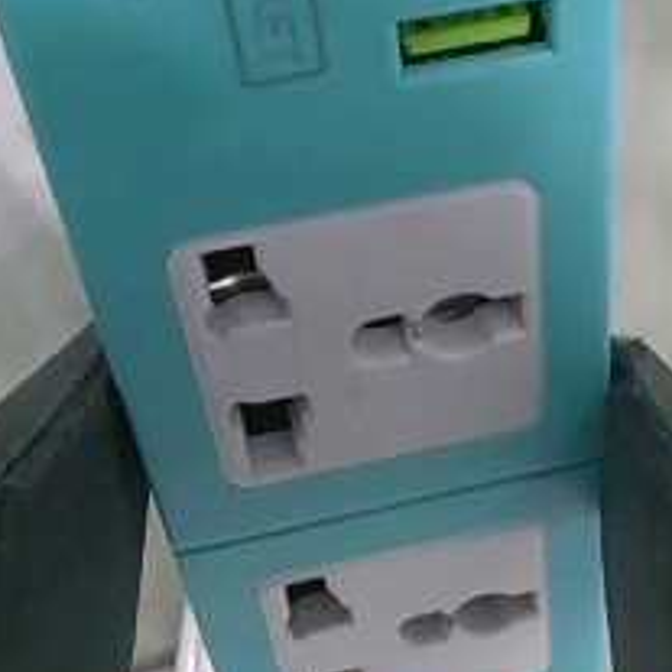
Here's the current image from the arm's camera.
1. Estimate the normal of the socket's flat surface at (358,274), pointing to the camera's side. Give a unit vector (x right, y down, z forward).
x=0.16, y=0.66, z=-0.74
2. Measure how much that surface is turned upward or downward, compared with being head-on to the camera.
down by 39°
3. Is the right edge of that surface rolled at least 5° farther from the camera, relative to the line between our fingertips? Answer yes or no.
yes
